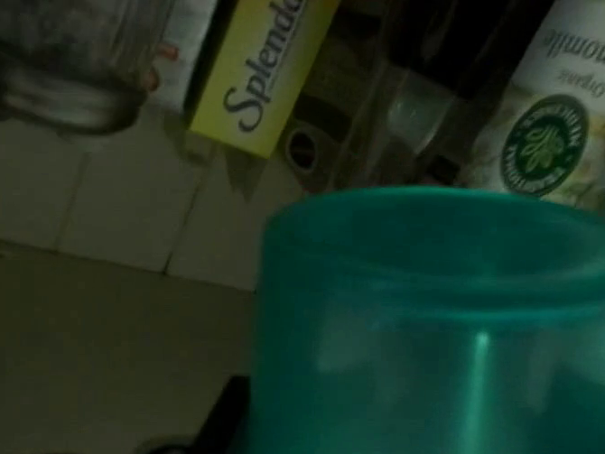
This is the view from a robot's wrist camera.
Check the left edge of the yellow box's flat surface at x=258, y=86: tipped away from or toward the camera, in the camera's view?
Toward the camera
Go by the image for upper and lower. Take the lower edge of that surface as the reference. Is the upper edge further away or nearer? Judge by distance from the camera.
Nearer
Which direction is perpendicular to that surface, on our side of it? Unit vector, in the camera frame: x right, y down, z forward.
[0.41, 0.46, -0.79]
